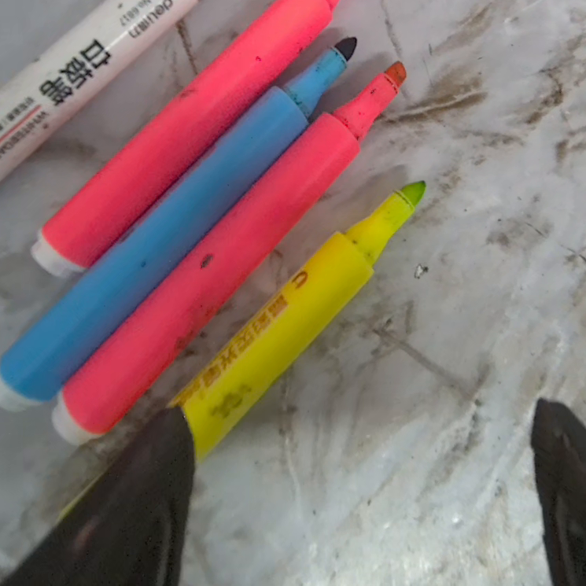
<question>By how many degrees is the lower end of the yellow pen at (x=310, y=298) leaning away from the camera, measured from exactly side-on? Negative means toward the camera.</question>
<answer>1</answer>
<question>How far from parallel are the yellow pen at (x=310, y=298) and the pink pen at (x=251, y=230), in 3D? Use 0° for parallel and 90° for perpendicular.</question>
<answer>2°</answer>
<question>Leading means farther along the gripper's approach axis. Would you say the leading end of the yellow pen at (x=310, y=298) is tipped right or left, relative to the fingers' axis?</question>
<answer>Right</answer>
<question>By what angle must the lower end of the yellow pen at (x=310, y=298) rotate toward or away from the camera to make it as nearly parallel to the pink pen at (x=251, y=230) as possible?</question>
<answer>Turn it away from the camera by 2°</answer>
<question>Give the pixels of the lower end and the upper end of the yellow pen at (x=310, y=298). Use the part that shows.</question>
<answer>(x=181, y=438) and (x=420, y=179)</answer>
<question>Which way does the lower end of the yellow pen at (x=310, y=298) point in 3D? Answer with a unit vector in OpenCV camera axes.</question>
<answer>x=-0.72, y=0.70, z=0.03</answer>
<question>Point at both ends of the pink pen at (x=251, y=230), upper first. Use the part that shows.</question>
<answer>(x=404, y=67) and (x=61, y=435)</answer>
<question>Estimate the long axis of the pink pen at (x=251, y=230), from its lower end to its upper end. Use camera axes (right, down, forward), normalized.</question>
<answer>x=0.69, y=-0.72, z=-0.06</answer>
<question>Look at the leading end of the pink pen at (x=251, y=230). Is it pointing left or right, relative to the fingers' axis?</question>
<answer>Right</answer>
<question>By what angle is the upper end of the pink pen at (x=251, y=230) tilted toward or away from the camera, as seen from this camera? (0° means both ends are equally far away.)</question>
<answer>Toward the camera by 3°</answer>
